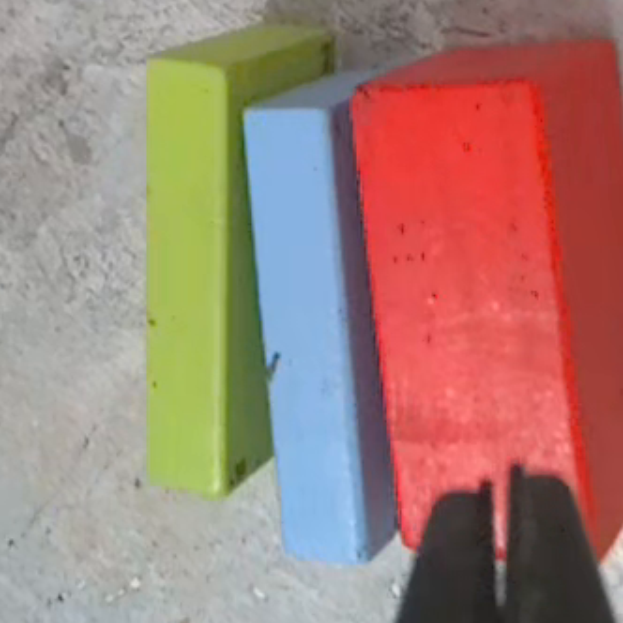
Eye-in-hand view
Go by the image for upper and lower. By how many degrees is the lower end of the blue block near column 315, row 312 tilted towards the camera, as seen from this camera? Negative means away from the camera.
-17

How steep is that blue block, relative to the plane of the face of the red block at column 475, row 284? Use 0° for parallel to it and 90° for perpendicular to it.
0 degrees.

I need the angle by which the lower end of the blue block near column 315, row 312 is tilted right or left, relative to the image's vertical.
7 degrees right.

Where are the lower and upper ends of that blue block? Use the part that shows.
column 344, row 566 and column 288, row 83

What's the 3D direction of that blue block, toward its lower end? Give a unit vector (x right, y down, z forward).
[0.15, 0.95, 0.28]

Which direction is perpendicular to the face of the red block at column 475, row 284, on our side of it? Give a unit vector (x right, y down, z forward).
[-0.53, 0.32, -0.78]

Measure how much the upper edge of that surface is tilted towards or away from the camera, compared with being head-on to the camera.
20 degrees towards.

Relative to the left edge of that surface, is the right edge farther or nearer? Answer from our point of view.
Nearer.

